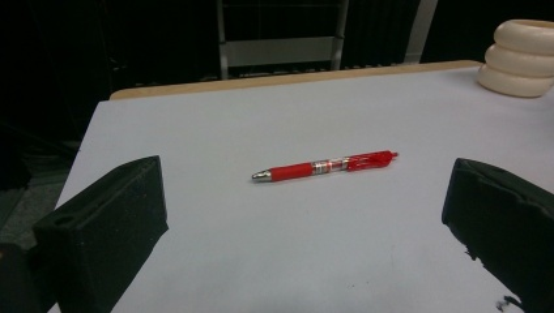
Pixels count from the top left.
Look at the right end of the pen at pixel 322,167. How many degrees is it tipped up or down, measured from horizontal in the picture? 8° up.
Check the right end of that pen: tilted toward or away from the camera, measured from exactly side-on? Away.
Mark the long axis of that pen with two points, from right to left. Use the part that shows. 398,156 and 252,177
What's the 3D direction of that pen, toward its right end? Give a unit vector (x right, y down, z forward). [0.96, -0.12, 0.24]
